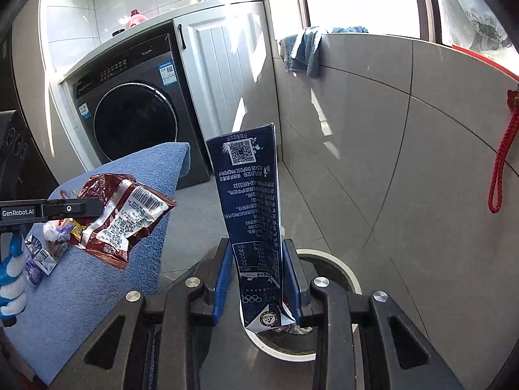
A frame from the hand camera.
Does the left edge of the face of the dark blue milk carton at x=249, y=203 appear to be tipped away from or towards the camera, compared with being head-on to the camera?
Away
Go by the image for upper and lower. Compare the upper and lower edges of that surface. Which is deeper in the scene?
Lower
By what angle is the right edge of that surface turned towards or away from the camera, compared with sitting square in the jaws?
8 degrees towards
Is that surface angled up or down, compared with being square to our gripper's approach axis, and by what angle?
0 degrees
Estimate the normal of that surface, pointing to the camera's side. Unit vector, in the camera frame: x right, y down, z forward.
[-0.12, 0.26, -0.96]
